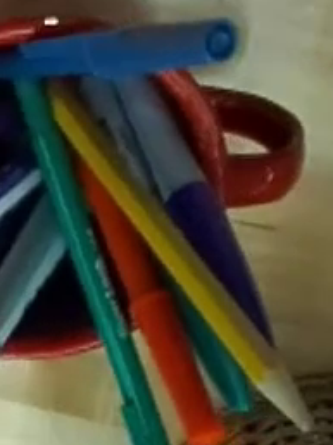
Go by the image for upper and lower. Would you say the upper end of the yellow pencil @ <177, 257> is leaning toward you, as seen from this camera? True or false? False.
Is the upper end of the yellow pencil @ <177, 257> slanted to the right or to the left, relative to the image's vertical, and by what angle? Left by 38 degrees.
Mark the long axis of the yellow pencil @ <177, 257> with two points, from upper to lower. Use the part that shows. <45, 87> and <310, 427>
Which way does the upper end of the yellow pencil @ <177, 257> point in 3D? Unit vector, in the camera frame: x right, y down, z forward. x=-0.54, y=-0.68, z=0.49
